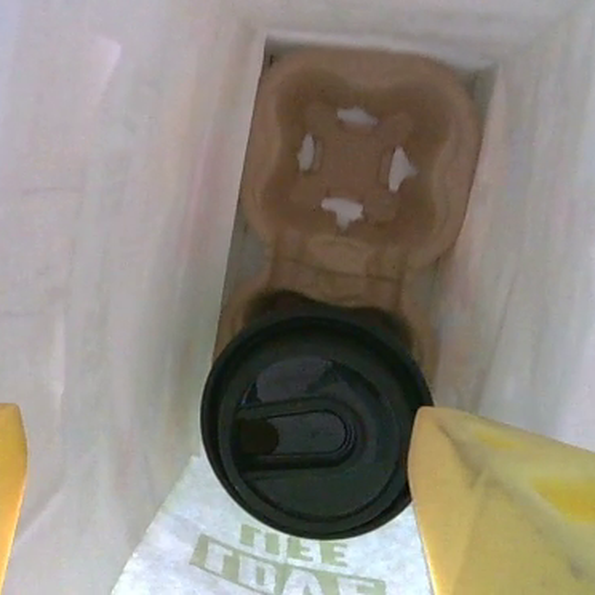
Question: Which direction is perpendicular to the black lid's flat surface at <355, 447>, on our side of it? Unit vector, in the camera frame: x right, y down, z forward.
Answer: [-0.07, 0.07, -0.99]

